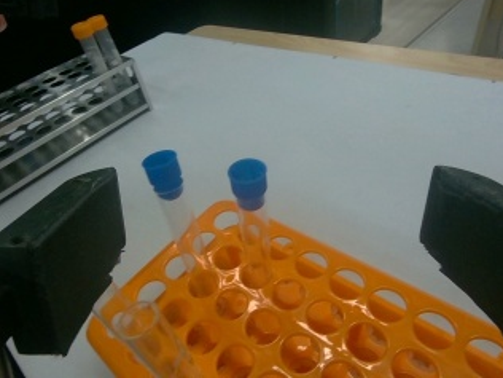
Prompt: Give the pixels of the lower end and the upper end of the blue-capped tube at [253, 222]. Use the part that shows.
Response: [260, 287] and [247, 158]

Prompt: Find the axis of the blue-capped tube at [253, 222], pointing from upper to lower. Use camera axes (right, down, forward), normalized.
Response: (0.07, 0.70, 0.71)

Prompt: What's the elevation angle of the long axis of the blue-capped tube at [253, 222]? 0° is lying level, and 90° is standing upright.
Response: 84°.

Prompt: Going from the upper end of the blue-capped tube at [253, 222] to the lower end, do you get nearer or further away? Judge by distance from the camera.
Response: Further away.

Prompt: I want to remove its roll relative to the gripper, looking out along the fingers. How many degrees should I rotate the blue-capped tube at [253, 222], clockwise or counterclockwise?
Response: Turn it clockwise by 5°.

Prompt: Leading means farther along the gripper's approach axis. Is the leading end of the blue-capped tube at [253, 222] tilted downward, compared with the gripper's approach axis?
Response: Yes.

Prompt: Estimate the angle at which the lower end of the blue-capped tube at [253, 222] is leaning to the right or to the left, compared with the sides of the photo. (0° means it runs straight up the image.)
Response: To the right by 6°.

